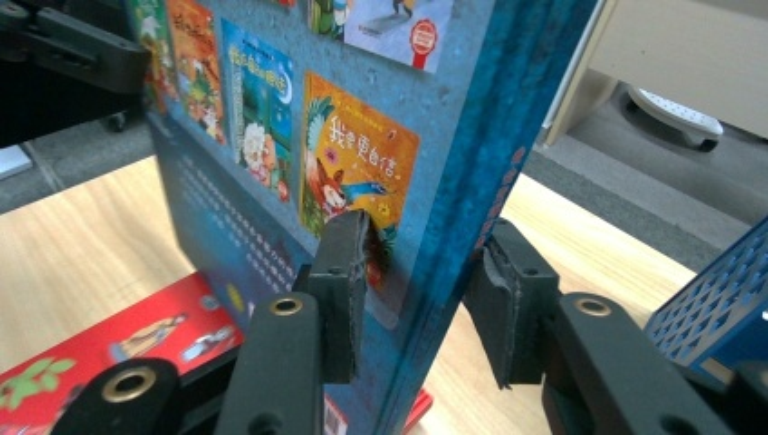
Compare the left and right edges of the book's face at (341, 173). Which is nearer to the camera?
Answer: The right edge.
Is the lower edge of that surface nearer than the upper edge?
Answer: No.
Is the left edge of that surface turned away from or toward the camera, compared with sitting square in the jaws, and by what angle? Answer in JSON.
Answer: {"direction": "away", "degrees": 46}
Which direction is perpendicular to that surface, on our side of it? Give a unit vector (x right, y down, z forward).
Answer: x=-0.72, y=0.31, z=-0.63
